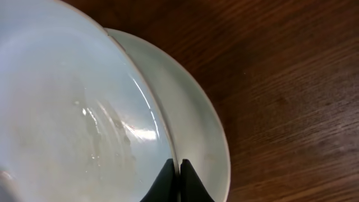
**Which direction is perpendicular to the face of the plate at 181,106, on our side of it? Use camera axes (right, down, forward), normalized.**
(-0.19, 0.23, -0.95)

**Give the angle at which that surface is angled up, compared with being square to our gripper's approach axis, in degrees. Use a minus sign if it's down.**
11

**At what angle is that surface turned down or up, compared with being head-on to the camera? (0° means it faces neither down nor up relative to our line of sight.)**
Down by 15 degrees.

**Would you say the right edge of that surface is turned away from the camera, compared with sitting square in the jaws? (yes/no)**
No.

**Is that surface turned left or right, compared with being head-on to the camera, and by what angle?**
Left by 11 degrees.

